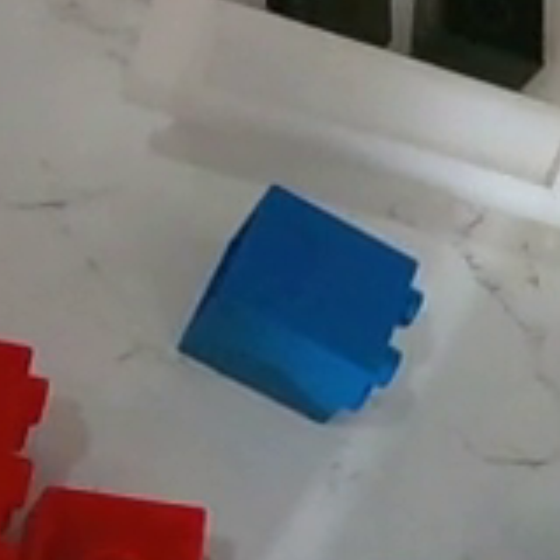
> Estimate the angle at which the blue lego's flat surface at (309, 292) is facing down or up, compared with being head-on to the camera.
23 degrees up.
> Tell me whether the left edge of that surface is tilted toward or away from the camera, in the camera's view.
Toward.
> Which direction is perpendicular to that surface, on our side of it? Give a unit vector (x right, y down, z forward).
x=0.31, y=-0.38, z=-0.87
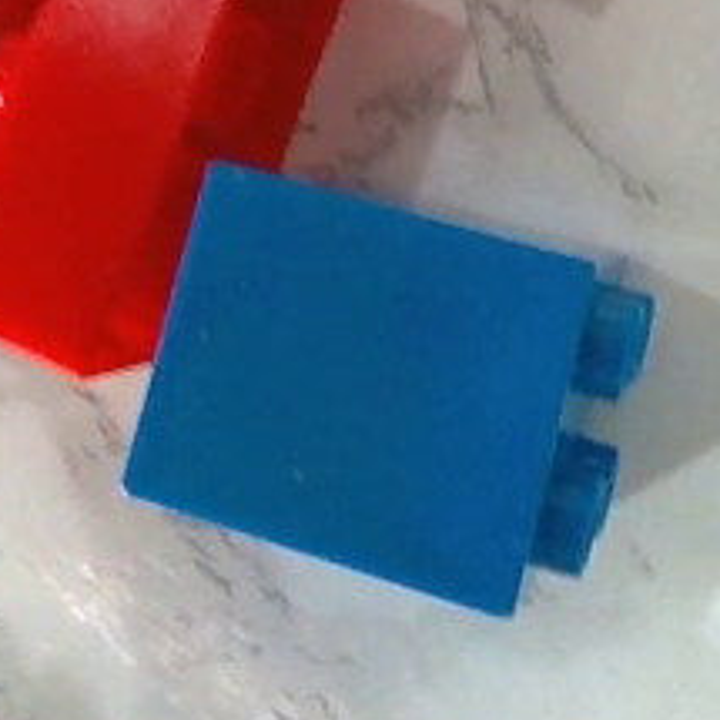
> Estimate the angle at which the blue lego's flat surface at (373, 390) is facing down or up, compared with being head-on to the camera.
6 degrees down.
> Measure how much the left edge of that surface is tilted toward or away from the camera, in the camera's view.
16 degrees away.
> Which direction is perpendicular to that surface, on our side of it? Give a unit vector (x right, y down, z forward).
x=-0.28, y=0.08, z=-0.96
